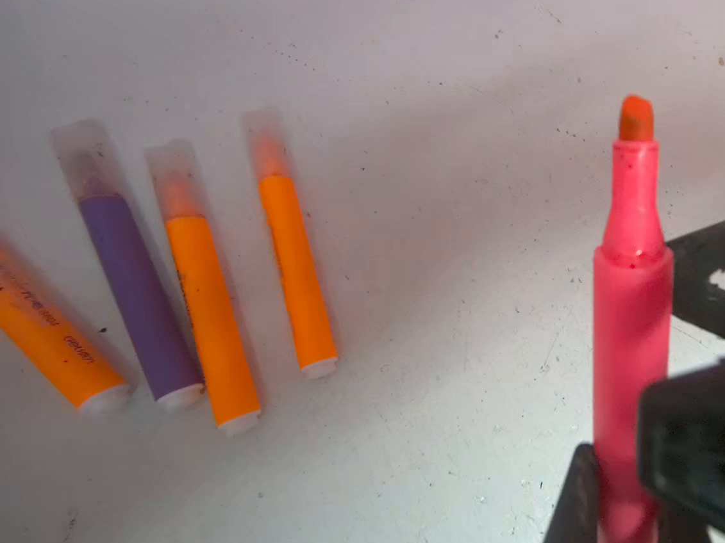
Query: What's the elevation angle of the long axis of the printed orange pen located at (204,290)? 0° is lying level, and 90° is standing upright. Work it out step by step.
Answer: Ends: upper (165,142); lower (241,432)
Axis, lower to upper (right, down, forward): (-0.29, -0.91, 0.28)
Up: (-0.18, -0.21, -0.96)
Result: 2 degrees
